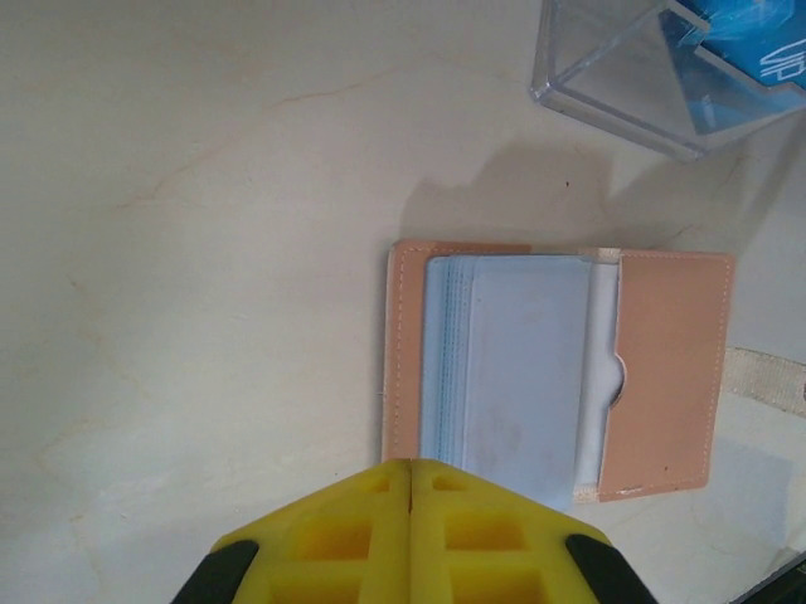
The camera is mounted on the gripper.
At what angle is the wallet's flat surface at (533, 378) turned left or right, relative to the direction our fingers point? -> Right by 30 deg.
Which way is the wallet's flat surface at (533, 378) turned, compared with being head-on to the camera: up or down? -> Down.
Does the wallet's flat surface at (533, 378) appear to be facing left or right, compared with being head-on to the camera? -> Right.
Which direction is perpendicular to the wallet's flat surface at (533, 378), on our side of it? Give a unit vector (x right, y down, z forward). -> x=0.47, y=0.12, z=-0.88
